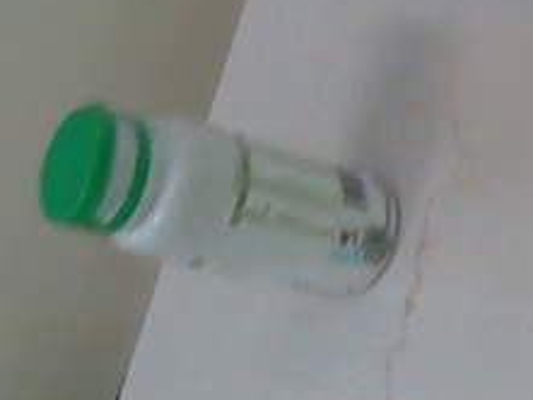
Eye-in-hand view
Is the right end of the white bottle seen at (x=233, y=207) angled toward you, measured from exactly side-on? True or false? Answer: False
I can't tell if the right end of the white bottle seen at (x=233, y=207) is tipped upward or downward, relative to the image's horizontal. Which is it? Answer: Downward
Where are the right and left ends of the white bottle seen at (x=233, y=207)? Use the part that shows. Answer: (x=392, y=252) and (x=46, y=156)
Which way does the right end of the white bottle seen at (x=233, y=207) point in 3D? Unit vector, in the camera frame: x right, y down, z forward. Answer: x=0.86, y=0.27, z=0.42
